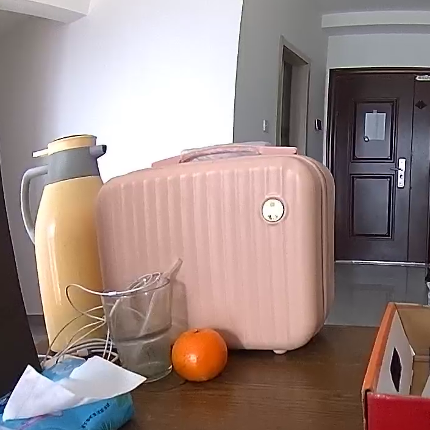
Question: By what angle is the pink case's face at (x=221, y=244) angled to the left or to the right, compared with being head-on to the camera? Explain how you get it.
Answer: Normal (right, down, forward): [-0.39, 0.10, -0.92]
Result: 22° to the left

